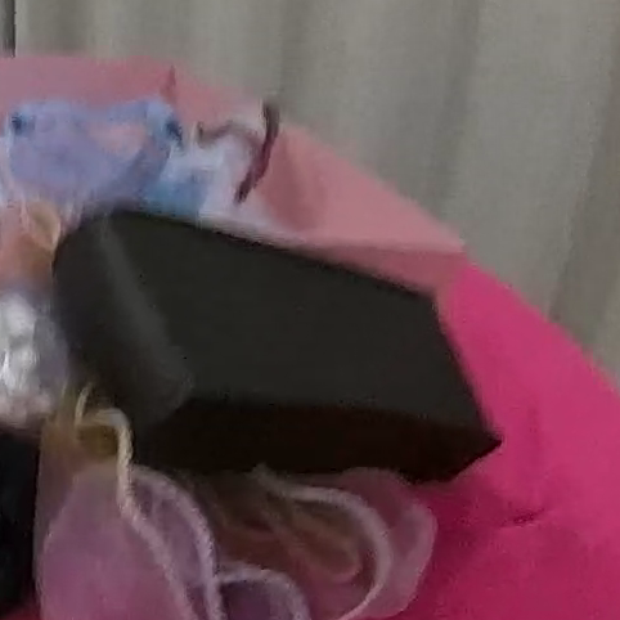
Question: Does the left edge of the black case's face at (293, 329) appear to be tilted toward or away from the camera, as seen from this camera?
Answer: Toward the camera.

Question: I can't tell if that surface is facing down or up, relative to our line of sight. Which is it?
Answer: Up.

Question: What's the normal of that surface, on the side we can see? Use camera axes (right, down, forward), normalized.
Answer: (0.58, -0.67, -0.46)

